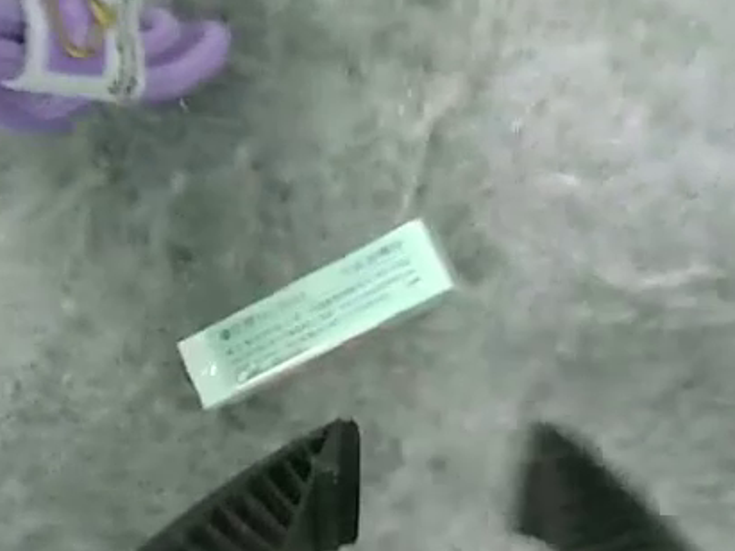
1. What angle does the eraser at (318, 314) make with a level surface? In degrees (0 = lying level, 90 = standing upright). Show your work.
Ends: left (189, 381); right (441, 250)
Axis, right to left (right, down, forward): [-0.83, 0.44, 0.35]
Up: [-0.26, -0.06, -0.96]
Result: 8°
